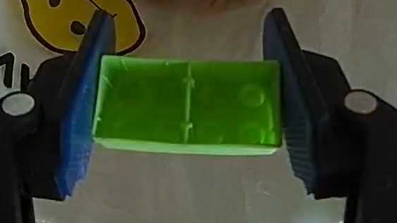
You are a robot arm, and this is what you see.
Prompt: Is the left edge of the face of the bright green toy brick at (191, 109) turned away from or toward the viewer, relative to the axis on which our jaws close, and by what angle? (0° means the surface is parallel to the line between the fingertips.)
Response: 4 deg away

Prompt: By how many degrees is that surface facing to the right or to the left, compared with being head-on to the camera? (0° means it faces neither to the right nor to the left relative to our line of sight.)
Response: 3 deg left

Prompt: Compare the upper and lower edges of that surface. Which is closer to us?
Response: lower

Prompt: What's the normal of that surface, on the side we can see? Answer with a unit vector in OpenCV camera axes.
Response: (-0.04, -0.21, -0.98)

